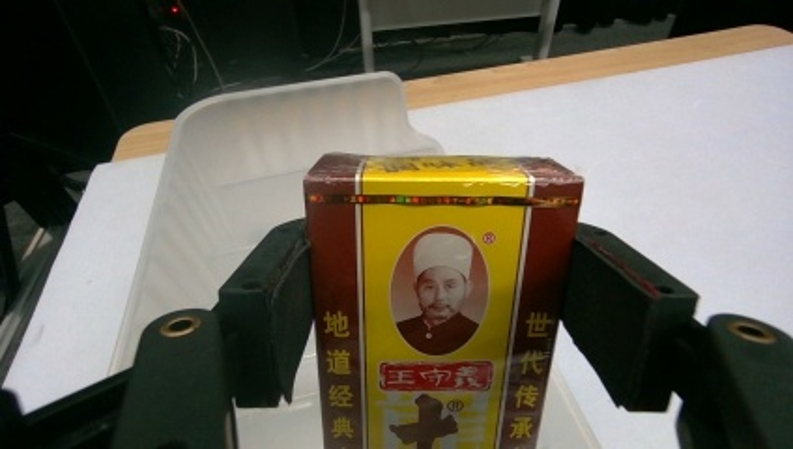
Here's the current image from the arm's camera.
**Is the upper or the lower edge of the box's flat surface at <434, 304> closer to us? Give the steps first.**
Normal (right, down, forward): [0.00, 0.25, -0.97]
Result: Upper.

